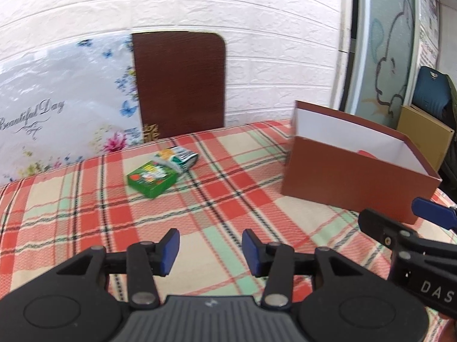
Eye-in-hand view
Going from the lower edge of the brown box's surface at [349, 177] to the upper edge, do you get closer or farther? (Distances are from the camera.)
closer
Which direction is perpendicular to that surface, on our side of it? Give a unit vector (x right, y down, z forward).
(-0.28, 0.57, -0.77)
